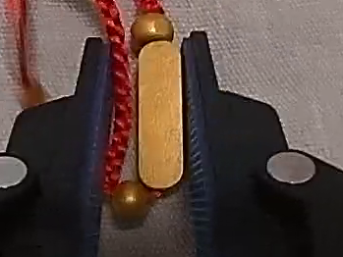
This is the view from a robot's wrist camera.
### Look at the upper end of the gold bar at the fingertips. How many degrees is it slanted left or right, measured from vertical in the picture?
1° left

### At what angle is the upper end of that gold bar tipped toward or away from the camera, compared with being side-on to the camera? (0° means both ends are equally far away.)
16° away

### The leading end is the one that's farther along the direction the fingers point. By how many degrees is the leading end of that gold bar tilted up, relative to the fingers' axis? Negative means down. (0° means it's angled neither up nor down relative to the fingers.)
40

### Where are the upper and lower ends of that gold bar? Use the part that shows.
(158, 40) and (160, 191)

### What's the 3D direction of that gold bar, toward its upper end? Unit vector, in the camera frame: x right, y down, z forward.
(-0.02, -0.97, 0.25)

